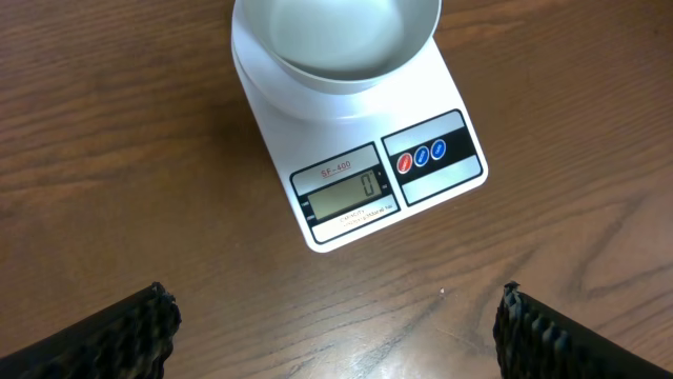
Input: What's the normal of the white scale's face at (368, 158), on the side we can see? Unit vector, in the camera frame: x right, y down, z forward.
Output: [0.12, -0.04, -0.99]
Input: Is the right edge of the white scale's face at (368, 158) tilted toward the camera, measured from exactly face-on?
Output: no
